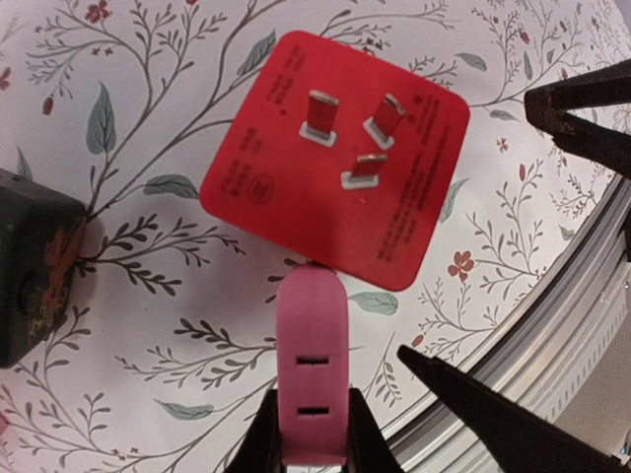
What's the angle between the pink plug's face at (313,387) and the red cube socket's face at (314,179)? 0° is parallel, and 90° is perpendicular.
5°.
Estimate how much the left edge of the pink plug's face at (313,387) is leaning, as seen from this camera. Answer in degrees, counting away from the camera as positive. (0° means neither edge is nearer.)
-1
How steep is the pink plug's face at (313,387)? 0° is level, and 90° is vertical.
20°.
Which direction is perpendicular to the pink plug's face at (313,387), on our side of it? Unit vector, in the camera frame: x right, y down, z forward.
[0.03, -0.11, -0.99]
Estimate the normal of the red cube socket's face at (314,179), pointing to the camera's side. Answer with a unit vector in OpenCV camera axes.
[0.06, -0.02, -1.00]
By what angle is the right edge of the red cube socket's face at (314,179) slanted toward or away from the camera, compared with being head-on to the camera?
3° away from the camera.
